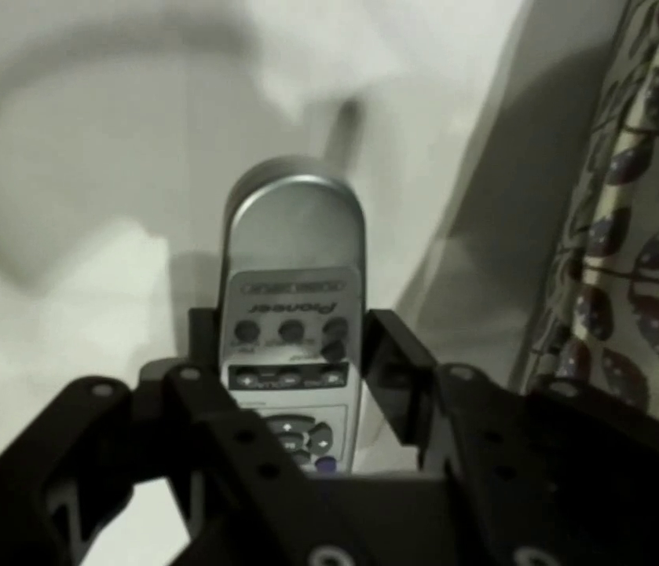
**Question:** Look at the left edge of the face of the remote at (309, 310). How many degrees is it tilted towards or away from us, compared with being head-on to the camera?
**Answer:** towards by 12 degrees

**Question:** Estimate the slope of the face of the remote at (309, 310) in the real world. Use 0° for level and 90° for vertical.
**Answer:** 6 degrees

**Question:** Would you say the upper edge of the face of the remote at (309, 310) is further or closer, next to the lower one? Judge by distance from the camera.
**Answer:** closer

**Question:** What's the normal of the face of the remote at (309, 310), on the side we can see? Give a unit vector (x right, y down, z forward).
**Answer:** x=0.21, y=0.40, z=-0.89

